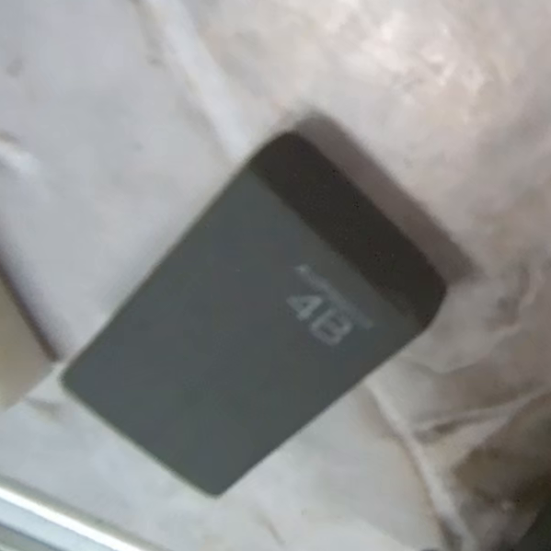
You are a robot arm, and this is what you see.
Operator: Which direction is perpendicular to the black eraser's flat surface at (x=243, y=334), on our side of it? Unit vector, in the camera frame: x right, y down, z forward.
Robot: (-0.47, 0.51, -0.72)
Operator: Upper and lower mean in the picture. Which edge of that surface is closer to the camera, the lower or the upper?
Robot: Upper.
